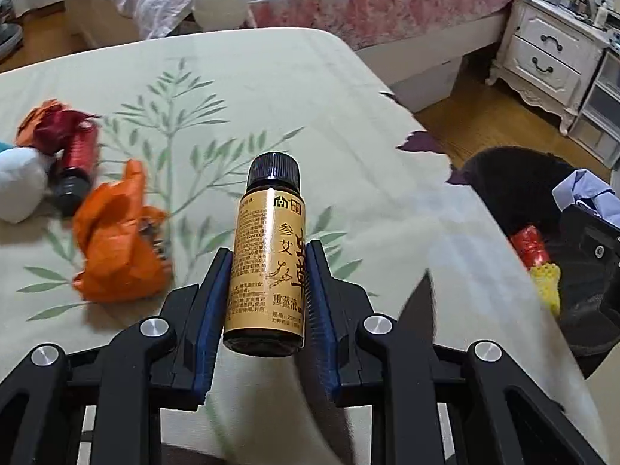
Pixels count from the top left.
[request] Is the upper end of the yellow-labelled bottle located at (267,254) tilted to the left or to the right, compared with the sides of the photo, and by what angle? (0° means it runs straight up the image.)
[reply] 4° to the right
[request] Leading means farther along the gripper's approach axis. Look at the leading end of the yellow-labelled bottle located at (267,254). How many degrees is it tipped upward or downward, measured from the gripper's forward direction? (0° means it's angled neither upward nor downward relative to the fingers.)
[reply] 33° upward
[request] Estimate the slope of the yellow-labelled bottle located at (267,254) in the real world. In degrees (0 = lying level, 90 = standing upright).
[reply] 5°
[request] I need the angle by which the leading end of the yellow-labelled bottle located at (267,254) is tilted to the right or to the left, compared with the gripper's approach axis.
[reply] 5° to the right
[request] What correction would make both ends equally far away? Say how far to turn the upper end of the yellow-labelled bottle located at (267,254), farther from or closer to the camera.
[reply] Turn it 31° closer to the camera
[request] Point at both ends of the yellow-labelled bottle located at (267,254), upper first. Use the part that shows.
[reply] (274,152) and (260,356)
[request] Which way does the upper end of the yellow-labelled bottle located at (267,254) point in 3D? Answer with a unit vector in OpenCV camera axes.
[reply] (-0.01, -0.85, 0.53)
